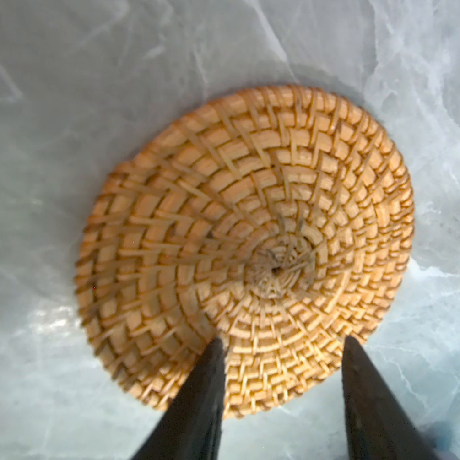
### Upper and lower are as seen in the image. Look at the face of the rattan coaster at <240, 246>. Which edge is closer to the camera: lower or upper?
The upper edge

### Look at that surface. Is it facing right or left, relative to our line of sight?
Right

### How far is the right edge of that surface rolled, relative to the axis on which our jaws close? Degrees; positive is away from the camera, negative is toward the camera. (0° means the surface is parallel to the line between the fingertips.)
22

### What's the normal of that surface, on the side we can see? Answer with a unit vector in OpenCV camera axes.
[0.22, 0.40, -0.89]

